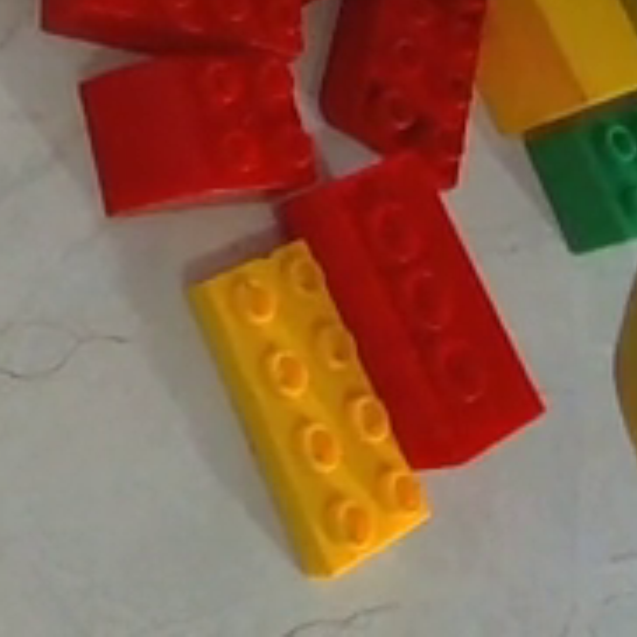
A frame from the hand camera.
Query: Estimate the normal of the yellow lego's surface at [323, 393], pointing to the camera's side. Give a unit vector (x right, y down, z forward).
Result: [0.57, -0.16, -0.81]
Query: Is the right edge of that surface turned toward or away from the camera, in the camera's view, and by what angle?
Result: 35° away
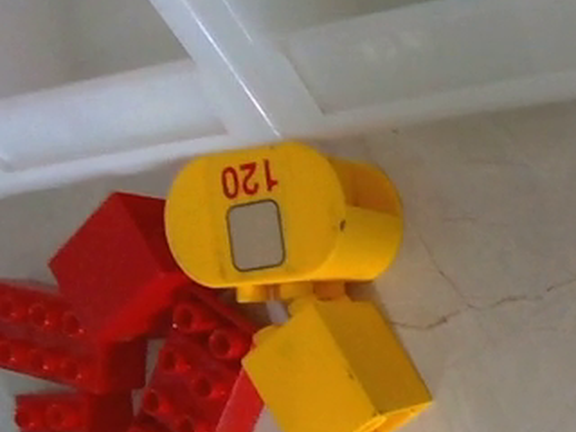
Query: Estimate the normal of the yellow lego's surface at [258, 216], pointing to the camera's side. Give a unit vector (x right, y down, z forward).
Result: [-0.63, -0.08, -0.78]
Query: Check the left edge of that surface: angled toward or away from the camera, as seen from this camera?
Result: away
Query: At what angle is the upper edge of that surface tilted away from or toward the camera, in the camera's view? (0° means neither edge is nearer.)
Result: 6° away
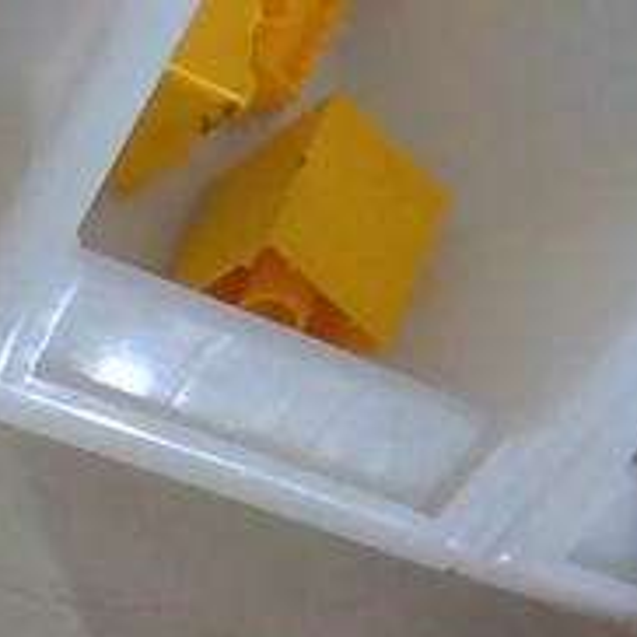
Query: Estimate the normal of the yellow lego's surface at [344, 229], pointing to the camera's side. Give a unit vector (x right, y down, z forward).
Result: [0.72, -0.30, -0.63]
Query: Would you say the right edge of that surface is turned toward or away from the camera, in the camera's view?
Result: away
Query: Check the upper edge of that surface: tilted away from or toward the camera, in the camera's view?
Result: away
